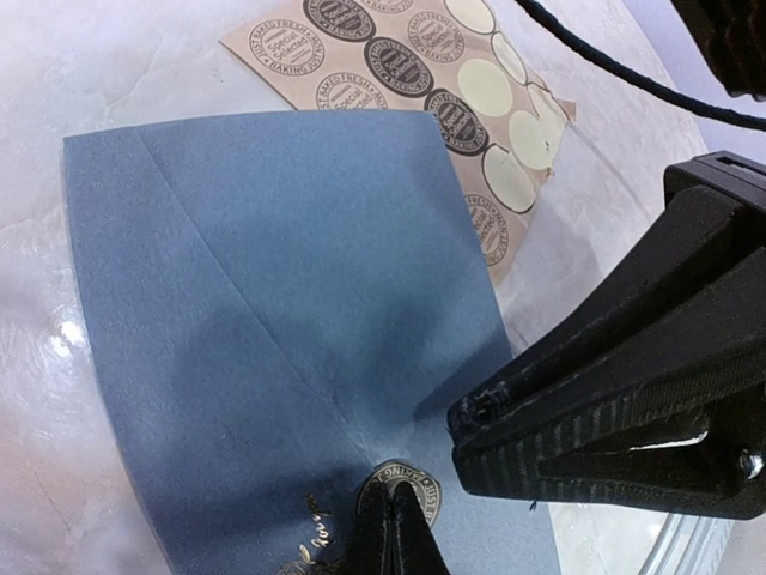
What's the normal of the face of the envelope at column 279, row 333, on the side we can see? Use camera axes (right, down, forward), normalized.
[0.47, -0.20, -0.86]
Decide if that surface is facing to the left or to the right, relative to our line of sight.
Right.
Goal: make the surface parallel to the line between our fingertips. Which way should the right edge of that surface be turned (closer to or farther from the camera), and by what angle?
Turn it 29 degrees closer to the camera.
